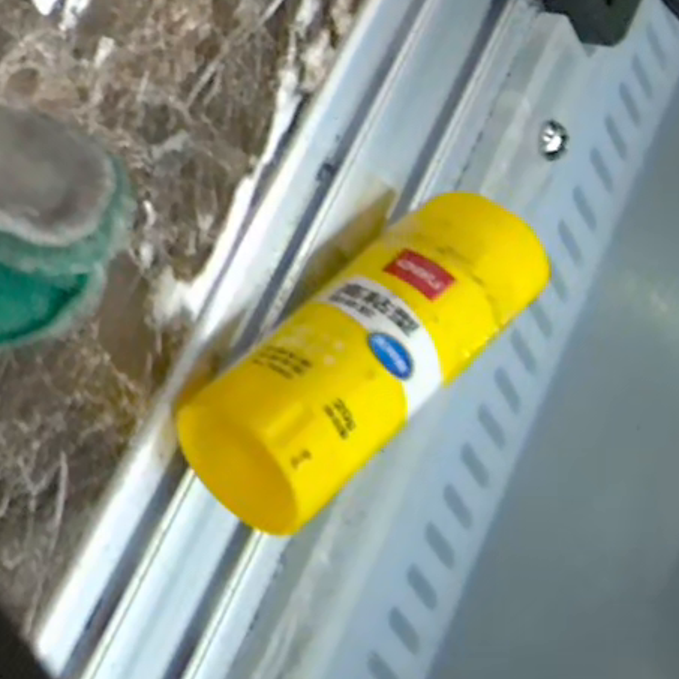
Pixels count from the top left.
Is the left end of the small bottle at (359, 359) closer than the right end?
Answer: Yes
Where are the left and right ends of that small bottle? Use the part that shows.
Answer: (215, 496) and (512, 212)
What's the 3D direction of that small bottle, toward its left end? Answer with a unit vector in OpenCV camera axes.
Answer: [-0.53, 0.54, -0.65]
